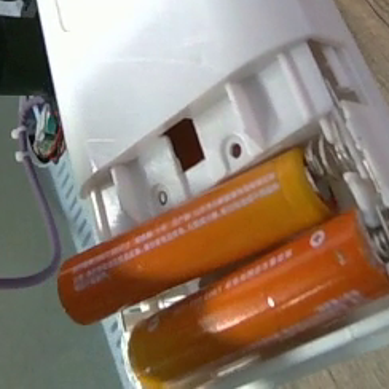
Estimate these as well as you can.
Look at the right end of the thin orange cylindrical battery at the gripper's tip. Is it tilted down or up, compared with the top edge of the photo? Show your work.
Ends: right 320,182; left 60,300
Result: up
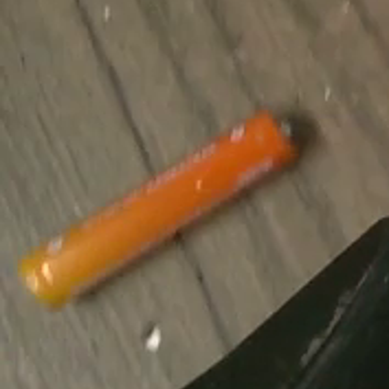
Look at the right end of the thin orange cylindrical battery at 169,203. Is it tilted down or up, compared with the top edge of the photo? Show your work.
Ends: right 286,129; left 30,291
Result: up
